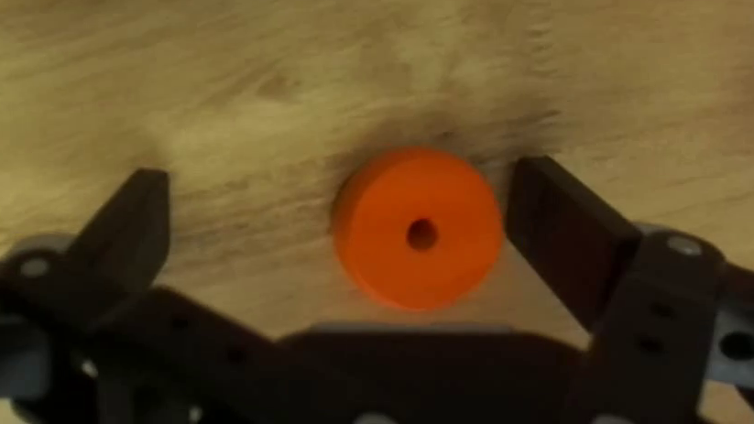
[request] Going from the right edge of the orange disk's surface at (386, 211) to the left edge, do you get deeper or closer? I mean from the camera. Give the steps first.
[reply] Normal (right, down, forward): x=0.33, y=0.30, z=-0.90
Result: Closer
